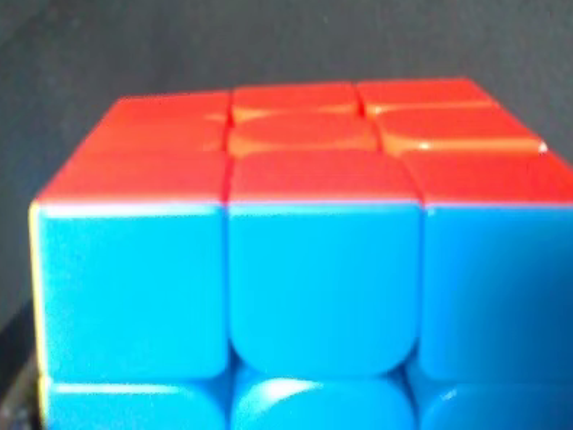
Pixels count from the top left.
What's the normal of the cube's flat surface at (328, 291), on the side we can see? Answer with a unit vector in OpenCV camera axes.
x=0.05, y=0.36, z=-0.93
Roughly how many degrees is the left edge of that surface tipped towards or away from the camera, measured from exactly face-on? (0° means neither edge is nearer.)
6° towards the camera
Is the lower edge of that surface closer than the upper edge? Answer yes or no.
no
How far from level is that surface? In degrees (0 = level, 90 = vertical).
4°
